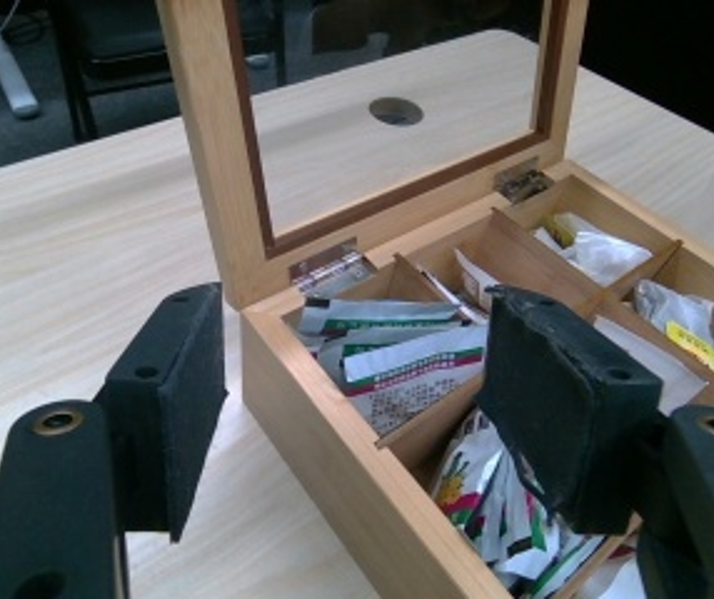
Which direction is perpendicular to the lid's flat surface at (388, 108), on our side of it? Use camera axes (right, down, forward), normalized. x=0.63, y=0.32, z=-0.71
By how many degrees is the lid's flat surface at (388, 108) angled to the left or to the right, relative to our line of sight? Right by 42°.
